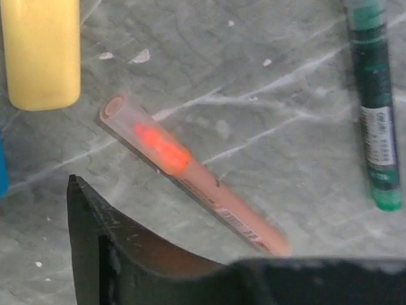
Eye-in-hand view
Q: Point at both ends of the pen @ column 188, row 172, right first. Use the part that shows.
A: column 285, row 257 and column 108, row 101
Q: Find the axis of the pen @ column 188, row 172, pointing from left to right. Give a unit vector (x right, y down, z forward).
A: x=0.55, y=0.56, z=0.62
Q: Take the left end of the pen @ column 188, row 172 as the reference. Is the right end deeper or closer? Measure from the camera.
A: Deeper.
